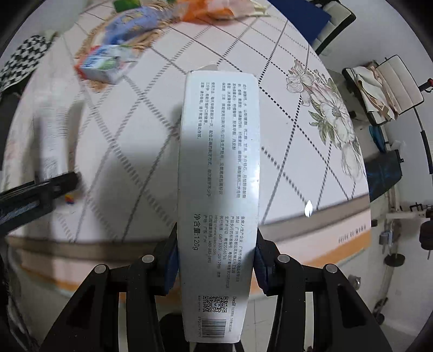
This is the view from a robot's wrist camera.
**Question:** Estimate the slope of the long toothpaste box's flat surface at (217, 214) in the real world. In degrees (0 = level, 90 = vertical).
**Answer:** 10 degrees

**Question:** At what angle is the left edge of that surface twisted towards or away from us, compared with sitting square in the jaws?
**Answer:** towards us by 1 degree

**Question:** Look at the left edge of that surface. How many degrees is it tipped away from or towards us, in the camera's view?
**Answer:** towards us by 2 degrees

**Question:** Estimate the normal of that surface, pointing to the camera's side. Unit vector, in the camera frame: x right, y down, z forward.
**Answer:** [0.02, -0.03, -1.00]

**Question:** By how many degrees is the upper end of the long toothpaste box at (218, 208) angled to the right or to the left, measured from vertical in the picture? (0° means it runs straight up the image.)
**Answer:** to the right by 1 degree

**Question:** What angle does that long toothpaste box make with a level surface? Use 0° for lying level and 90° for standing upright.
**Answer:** 9 degrees

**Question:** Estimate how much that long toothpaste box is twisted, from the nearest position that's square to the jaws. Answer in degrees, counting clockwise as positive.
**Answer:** 1

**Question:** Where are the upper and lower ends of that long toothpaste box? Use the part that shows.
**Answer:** (219, 70) and (214, 343)

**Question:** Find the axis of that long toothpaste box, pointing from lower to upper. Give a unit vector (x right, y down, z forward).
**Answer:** [0.02, -1.00, 0.03]

